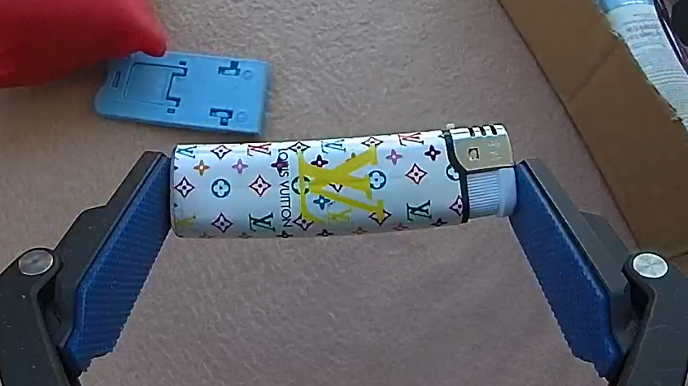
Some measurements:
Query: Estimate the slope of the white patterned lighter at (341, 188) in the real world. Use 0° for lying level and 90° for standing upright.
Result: 10 degrees
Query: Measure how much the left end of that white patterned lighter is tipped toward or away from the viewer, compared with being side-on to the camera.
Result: 0 degrees
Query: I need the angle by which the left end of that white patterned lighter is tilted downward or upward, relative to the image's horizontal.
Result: 4 degrees down
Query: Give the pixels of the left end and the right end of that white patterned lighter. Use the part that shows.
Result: (168, 194) and (514, 168)
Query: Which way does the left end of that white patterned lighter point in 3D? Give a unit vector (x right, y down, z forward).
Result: x=-1.00, y=0.08, z=0.00
